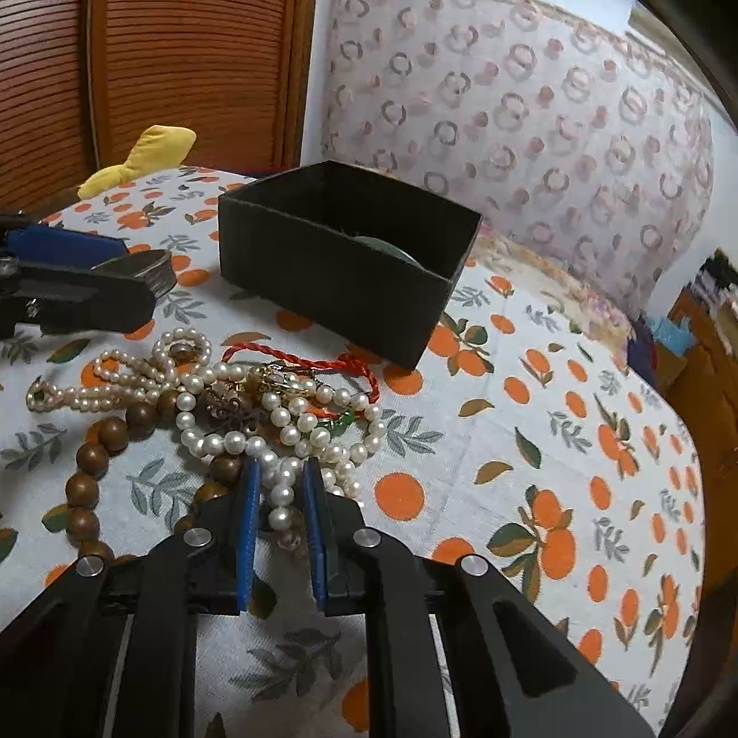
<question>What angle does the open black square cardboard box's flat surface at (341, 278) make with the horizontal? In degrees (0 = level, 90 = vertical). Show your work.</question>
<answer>Normal (right, down, forward): (-0.42, 0.60, -0.68)
Up: (0.24, -0.66, -0.71)
Result: 89 deg</answer>
